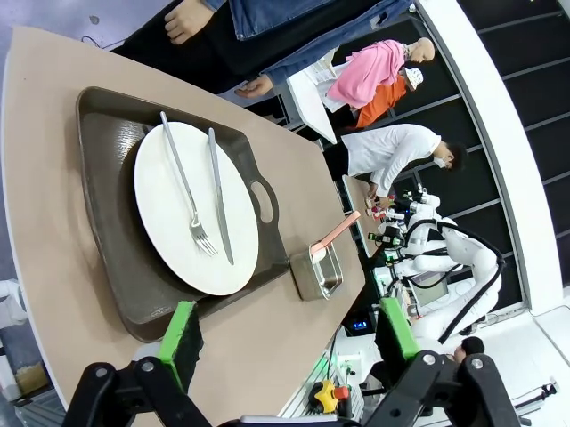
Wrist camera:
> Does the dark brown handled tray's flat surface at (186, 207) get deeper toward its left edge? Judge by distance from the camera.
No.
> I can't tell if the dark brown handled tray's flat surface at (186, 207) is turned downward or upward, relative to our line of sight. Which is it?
Up.
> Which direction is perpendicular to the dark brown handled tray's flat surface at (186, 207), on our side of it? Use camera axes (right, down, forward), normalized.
x=0.83, y=-0.29, z=-0.47
